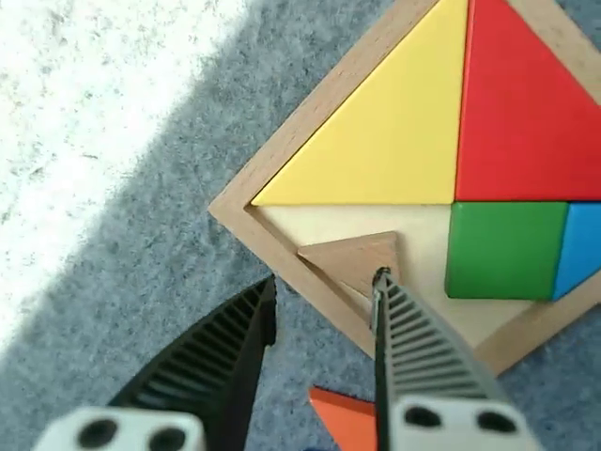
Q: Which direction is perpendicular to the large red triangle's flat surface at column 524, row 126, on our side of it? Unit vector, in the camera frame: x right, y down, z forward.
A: [-0.10, 0.29, -0.95]
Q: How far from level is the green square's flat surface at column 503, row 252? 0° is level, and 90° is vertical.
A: 1 deg
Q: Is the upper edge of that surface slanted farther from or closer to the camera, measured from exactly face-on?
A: closer
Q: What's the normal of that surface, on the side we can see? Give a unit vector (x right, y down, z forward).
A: [-0.12, 0.31, -0.94]
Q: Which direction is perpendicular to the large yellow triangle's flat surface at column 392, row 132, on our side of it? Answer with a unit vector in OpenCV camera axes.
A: [-0.13, 0.29, -0.95]
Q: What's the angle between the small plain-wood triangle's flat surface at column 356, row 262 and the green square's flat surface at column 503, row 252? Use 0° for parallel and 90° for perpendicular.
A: 1 deg
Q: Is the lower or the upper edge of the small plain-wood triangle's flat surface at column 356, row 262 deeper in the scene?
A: lower
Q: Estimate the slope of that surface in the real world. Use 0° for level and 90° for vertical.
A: 1 deg
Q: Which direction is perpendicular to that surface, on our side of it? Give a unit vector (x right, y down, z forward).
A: [-0.10, 0.32, -0.94]
